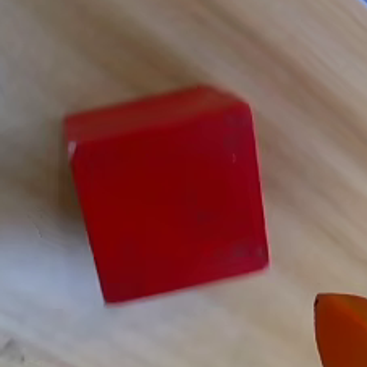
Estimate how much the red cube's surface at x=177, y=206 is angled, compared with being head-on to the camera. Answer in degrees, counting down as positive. 17
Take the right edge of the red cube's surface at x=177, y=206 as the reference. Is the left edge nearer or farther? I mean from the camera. Nearer
